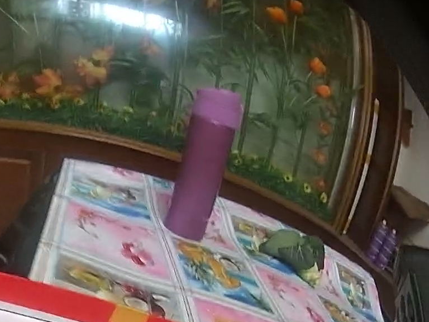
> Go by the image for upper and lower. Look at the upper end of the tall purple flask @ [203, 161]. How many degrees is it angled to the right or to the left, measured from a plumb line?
left by 3°
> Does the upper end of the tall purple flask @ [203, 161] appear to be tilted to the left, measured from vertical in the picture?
nope
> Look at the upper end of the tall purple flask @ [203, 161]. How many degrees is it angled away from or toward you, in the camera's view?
toward by 8°
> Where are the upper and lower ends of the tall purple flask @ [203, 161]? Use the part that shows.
[219, 86] and [180, 236]
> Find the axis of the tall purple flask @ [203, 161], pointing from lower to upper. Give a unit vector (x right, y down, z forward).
x=0.33, y=-0.94, z=-0.12
